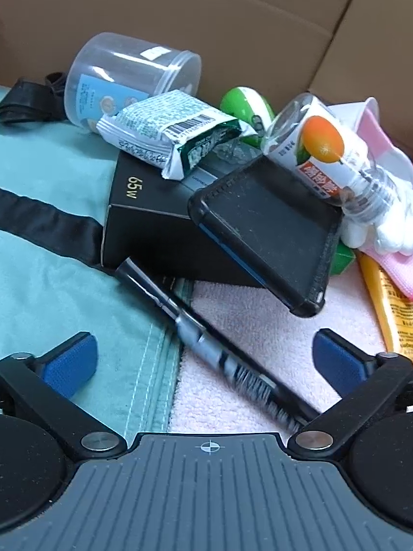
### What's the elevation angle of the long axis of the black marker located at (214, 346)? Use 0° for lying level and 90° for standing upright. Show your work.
Ends: left (123, 261); right (308, 427)
Axis, right to left (right, down, forward): x=-0.73, y=-0.62, z=0.29
Up: x=0.31, y=-0.67, z=-0.68
Result: 1 deg

